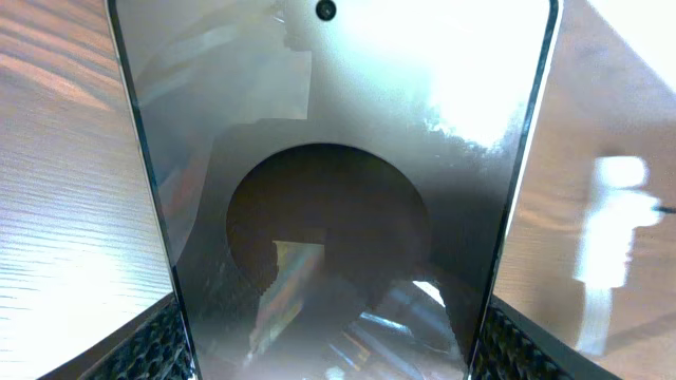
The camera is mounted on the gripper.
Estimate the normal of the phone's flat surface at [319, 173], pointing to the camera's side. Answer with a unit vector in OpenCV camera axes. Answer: x=-0.04, y=0.43, z=-0.90
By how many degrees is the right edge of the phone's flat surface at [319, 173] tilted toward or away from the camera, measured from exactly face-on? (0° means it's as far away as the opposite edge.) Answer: 6° toward the camera
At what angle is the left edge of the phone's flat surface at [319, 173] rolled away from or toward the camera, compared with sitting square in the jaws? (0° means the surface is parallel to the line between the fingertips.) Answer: 2° away from the camera
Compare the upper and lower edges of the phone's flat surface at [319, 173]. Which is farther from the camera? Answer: the lower edge
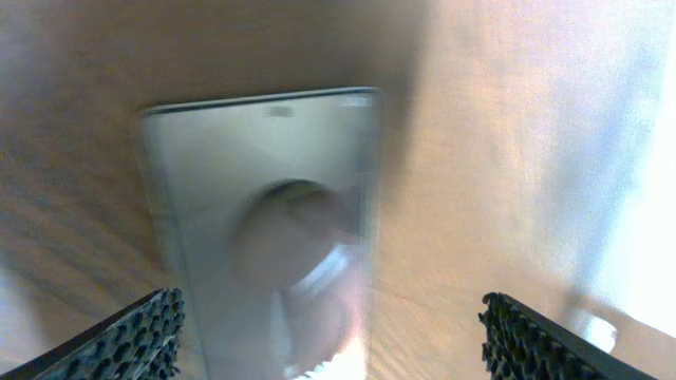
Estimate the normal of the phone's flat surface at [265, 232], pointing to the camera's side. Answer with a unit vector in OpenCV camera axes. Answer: x=0.59, y=0.31, z=-0.74
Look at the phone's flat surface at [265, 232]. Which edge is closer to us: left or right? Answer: the left edge
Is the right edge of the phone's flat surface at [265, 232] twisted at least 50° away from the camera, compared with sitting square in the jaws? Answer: no
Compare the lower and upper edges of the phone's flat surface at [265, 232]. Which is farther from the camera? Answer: the lower edge
